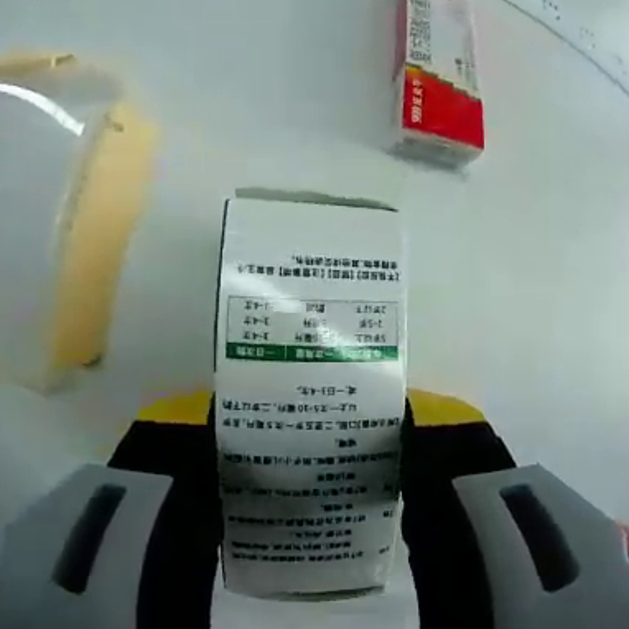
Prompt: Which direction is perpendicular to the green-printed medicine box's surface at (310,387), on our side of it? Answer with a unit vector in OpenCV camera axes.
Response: [0.13, -0.03, -0.99]

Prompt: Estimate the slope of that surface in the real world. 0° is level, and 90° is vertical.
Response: 6 degrees

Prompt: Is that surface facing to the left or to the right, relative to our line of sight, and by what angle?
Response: To the right by 7 degrees

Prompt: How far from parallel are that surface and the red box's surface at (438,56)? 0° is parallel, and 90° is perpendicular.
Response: 5 degrees

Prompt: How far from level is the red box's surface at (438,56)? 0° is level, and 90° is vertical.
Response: 1 degree

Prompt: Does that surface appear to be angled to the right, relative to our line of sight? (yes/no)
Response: Yes

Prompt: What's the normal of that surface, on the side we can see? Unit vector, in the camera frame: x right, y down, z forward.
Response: [0.10, 0.06, -0.99]

